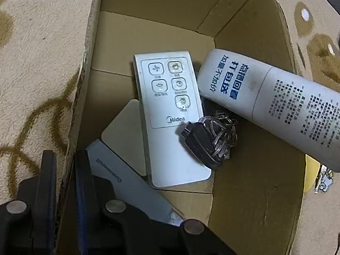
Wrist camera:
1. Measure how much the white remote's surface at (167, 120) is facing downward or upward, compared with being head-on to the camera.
16° up
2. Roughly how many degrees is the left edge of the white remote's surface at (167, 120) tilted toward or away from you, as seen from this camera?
15° toward
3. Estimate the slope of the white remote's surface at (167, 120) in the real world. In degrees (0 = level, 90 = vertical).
7°
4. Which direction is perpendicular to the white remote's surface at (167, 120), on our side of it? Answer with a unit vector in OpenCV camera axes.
(0.25, -0.23, -0.94)
